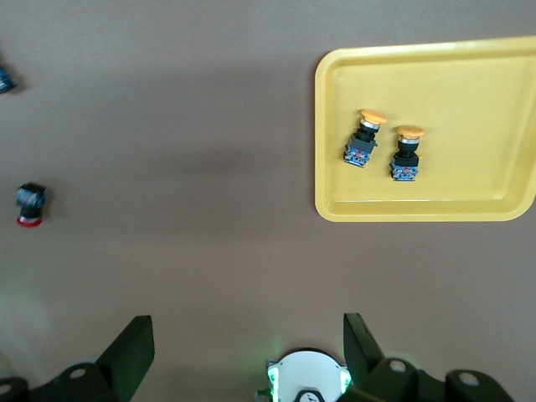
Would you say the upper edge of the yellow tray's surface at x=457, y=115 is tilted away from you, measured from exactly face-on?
No.

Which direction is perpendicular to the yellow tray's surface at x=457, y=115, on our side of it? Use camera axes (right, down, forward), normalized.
x=-0.10, y=0.44, z=-0.89

